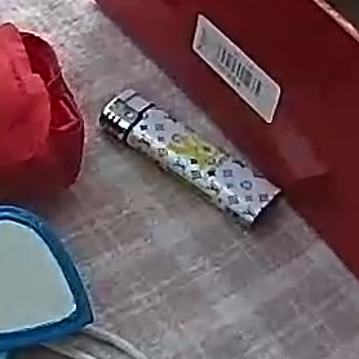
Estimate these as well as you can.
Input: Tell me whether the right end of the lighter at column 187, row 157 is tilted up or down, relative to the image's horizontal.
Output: Down.
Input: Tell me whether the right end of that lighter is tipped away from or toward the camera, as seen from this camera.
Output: Toward the camera.
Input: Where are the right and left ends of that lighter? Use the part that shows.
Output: column 267, row 212 and column 105, row 102
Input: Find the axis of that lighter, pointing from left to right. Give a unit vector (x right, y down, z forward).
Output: x=0.78, y=0.54, z=-0.32
